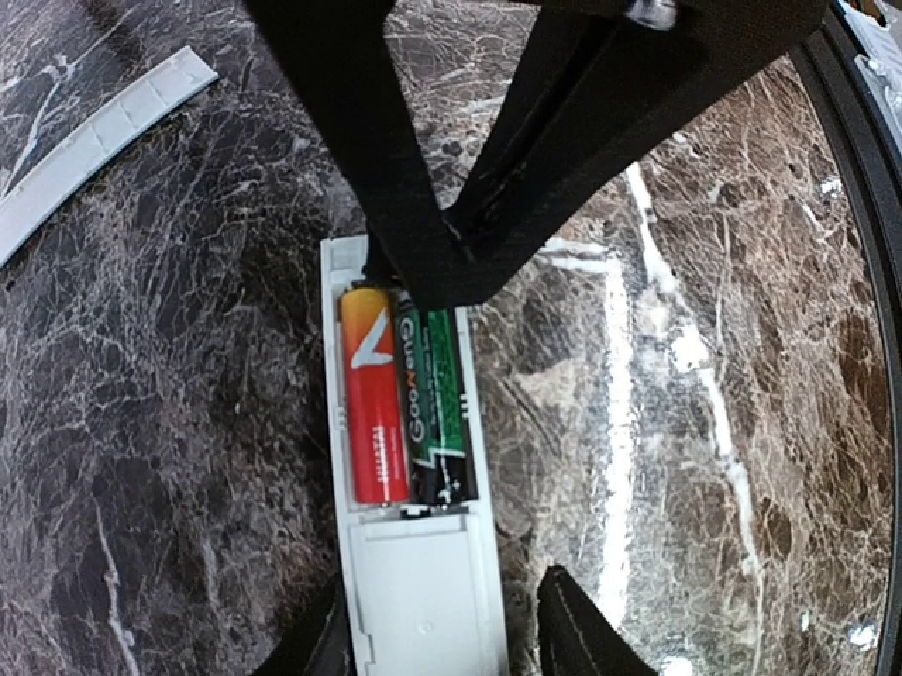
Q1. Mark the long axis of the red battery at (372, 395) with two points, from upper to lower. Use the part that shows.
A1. (364, 287) and (384, 503)

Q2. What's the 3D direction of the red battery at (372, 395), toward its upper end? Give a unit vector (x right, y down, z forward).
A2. [-0.13, -0.95, 0.30]

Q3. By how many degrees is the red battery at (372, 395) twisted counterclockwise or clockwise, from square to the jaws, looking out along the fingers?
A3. 8 degrees CCW.

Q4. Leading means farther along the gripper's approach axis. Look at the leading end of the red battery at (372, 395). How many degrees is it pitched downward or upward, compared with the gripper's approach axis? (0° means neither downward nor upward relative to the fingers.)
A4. 49 degrees up.

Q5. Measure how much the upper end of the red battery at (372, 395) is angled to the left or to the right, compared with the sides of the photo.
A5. 5 degrees left.

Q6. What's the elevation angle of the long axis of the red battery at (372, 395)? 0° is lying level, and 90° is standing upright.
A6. 2 degrees.

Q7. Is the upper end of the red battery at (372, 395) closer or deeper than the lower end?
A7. Deeper.

